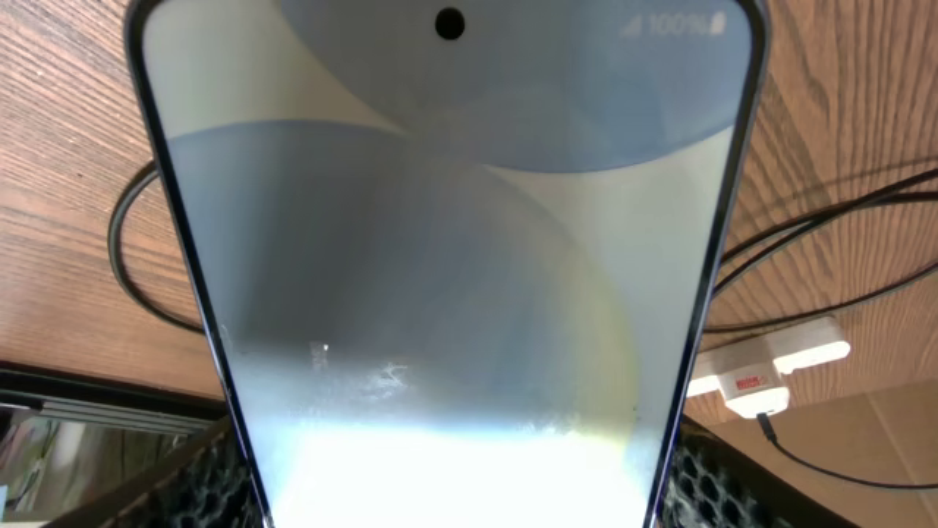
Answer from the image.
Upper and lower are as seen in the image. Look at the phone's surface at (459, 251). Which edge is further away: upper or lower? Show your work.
Normal (right, down, forward): [-0.01, 0.43, -0.90]
Result: Lower
